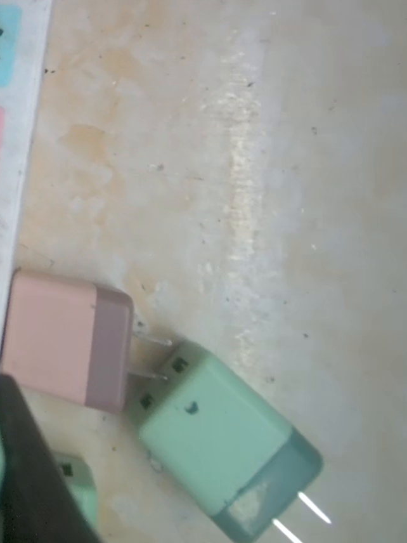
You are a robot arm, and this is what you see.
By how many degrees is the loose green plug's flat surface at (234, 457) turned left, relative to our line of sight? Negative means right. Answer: -17
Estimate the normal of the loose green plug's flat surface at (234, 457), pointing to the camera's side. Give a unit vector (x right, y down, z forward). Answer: [0.27, 0.01, -0.96]
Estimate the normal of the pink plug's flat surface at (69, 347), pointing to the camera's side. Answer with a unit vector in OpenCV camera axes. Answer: [0.28, 0.07, -0.96]
